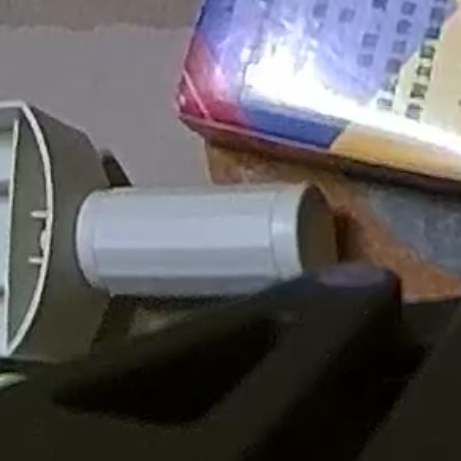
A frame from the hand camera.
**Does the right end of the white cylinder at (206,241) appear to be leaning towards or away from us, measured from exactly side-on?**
Towards us

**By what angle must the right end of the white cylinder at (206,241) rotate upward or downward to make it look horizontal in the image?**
Turn it 5° downward

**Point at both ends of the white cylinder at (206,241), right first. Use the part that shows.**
(335,229) and (77,251)

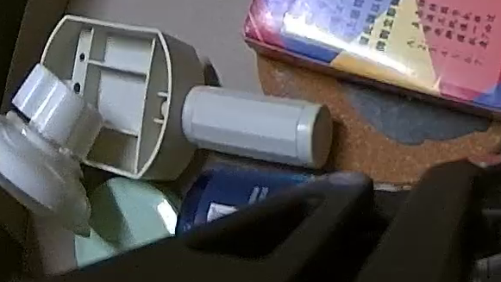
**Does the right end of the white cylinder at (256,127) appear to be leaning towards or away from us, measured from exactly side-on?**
Towards us

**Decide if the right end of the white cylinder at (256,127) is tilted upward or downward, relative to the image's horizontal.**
Downward

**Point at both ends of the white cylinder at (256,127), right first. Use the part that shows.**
(332,138) and (181,113)

